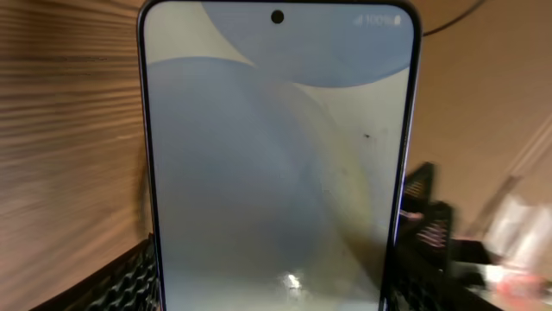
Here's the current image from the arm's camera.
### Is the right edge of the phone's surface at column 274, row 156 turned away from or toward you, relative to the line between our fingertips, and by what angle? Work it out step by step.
Normal (right, down, forward): (-0.03, 0.22, -0.97)
Line between the fingertips: (1.00, 0.01, 0.00)
Result: toward me by 2 degrees

